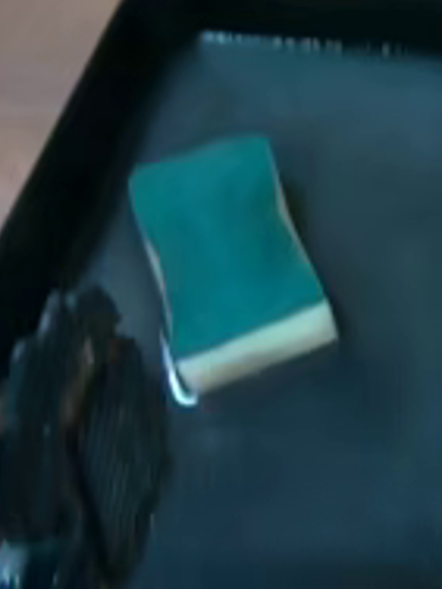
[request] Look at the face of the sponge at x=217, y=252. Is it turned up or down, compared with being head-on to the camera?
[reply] up
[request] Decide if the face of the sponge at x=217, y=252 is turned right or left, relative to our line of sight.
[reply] left
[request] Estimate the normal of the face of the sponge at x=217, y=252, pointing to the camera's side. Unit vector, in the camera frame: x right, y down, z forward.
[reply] x=-0.22, y=-0.50, z=-0.84
